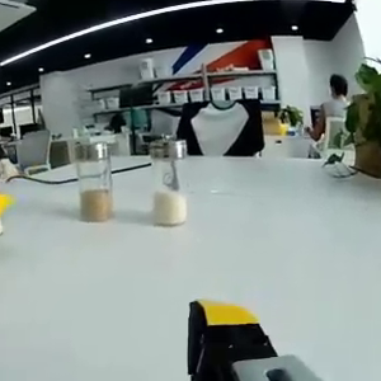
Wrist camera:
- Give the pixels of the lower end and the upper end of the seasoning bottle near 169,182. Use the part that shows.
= 170,225 and 166,139
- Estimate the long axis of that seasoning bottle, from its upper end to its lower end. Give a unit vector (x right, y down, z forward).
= [0.03, 0.97, 0.25]
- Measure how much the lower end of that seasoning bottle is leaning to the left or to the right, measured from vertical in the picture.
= To the right by 3 degrees
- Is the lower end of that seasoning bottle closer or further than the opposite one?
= Further
